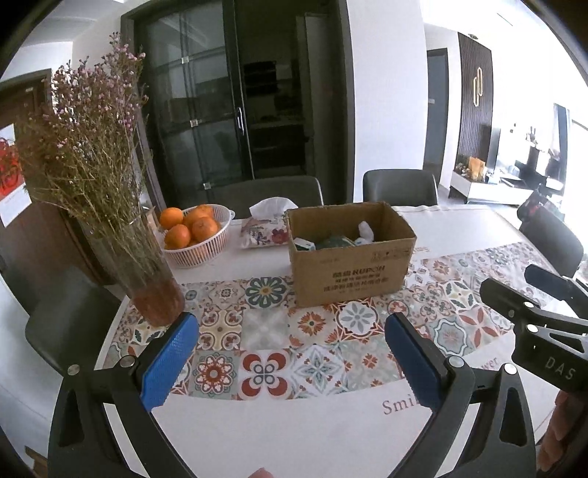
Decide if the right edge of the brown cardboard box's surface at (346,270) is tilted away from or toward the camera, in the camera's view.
Away.
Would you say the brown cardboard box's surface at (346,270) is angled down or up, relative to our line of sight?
Down.
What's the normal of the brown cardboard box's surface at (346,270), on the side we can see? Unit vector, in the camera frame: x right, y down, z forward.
[0.10, 0.56, -0.82]
